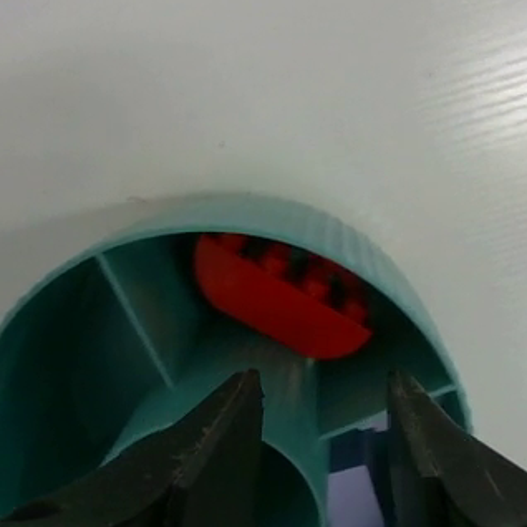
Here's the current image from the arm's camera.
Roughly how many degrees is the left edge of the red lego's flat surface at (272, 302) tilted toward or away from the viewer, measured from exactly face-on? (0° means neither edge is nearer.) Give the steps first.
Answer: Normal (right, down, forward): [-0.12, 0.20, -0.97]
Result: Away from the viewer by 6°.
